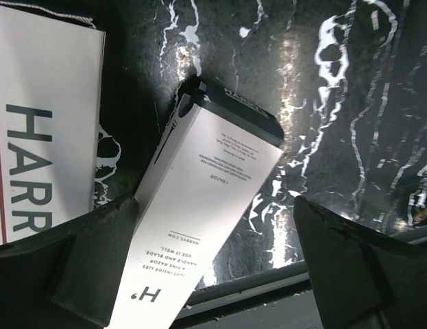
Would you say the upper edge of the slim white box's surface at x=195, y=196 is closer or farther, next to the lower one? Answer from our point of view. closer
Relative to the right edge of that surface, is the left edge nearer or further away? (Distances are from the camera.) nearer
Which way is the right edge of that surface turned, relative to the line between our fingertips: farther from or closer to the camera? farther
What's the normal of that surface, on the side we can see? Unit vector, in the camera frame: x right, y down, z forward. [0.22, 0.36, -0.91]
